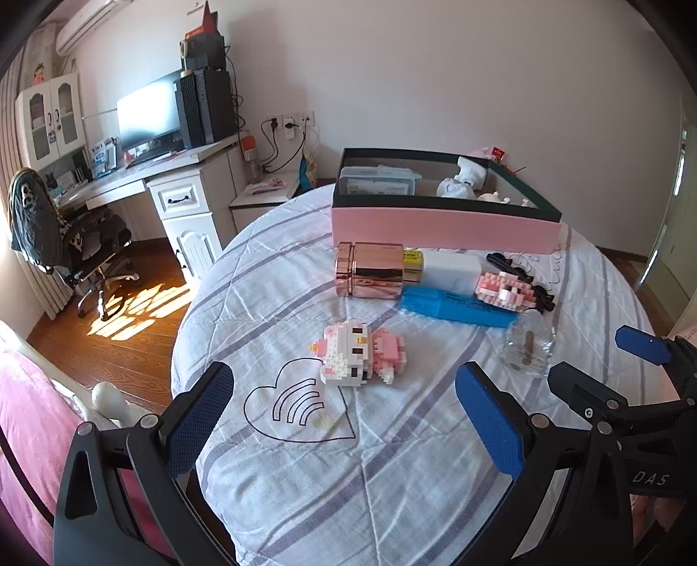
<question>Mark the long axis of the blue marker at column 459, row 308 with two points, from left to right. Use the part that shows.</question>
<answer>column 402, row 295 and column 515, row 321</answer>
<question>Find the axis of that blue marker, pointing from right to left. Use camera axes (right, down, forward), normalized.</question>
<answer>x=-0.96, y=-0.21, z=0.18</answer>
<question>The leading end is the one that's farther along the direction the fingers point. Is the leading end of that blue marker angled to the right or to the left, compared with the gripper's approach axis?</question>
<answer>To the left.</answer>
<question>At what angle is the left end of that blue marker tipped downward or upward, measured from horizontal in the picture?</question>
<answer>13 degrees upward.</answer>
